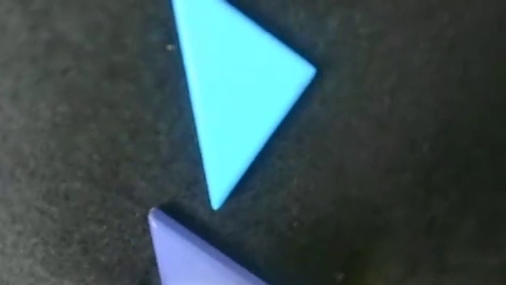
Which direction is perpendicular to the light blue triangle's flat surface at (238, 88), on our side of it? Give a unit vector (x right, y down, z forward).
(0.07, 0.18, -0.98)
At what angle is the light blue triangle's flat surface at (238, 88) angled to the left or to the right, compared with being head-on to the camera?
2 deg to the right
